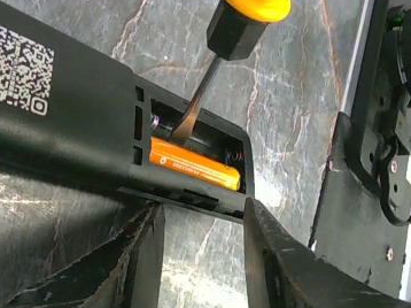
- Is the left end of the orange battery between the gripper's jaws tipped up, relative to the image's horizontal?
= Yes
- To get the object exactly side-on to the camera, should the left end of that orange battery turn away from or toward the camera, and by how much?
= Turn it 42 degrees away from the camera
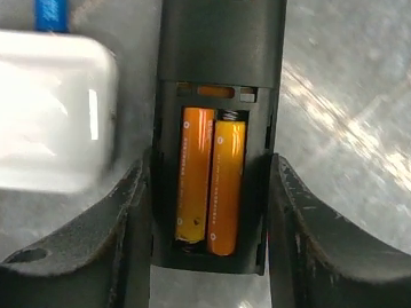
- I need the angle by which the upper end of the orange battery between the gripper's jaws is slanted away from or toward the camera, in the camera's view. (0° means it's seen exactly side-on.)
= 9 degrees toward
